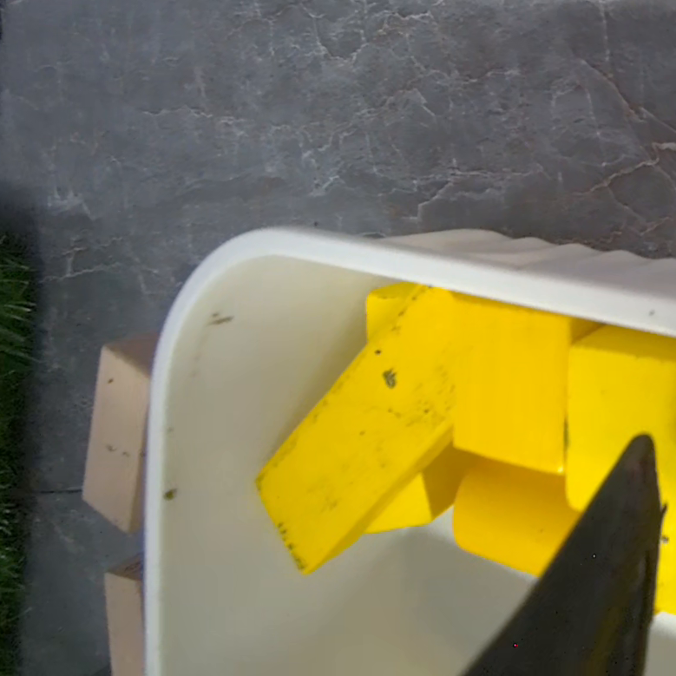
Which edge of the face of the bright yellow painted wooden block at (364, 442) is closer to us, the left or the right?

Right

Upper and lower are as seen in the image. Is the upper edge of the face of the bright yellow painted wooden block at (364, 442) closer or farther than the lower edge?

Closer

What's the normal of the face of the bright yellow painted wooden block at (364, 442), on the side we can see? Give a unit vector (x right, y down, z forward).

[-0.78, 0.26, -0.57]

